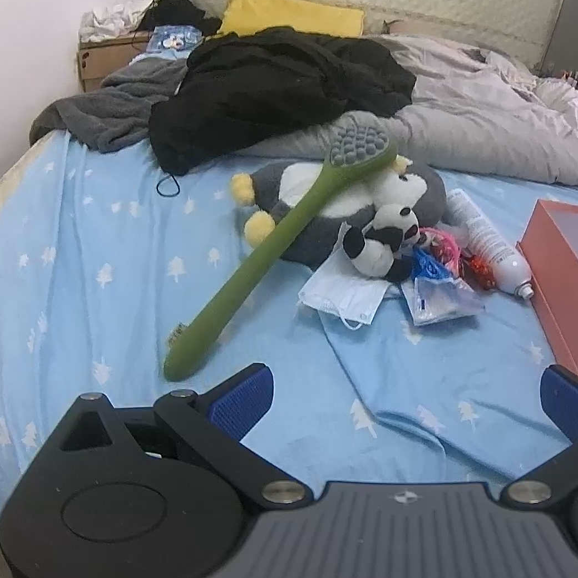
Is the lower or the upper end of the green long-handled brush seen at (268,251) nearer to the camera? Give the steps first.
Ends: lower (166,379); upper (381,130)
Axis, upper to lower (right, down, forward): x=-0.59, y=0.74, z=-0.34
Result: lower

